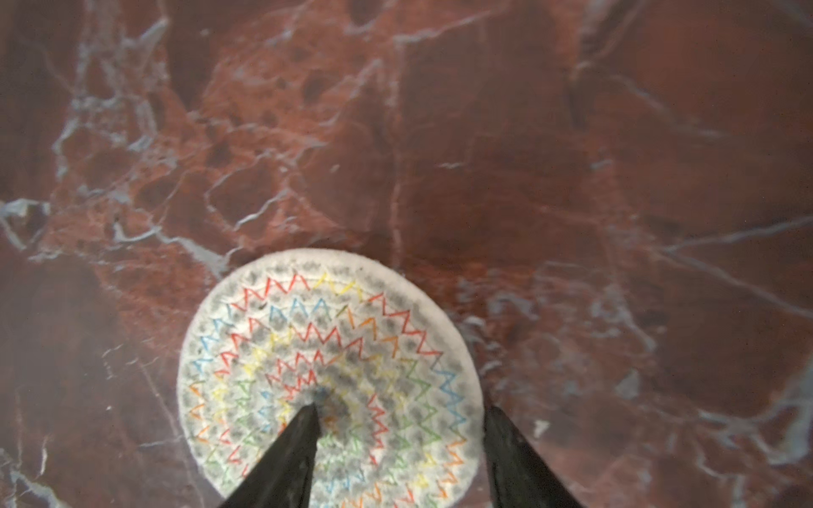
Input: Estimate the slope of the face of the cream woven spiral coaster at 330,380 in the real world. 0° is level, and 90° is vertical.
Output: 1°
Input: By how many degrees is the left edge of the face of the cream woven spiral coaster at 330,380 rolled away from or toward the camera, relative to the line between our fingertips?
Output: 7° away from the camera
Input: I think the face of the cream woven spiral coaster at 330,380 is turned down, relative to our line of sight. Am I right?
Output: Yes
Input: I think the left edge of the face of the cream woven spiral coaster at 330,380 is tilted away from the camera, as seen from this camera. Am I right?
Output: Yes
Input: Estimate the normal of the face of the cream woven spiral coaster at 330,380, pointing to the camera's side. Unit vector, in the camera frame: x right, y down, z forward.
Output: [-0.09, 0.18, -0.98]
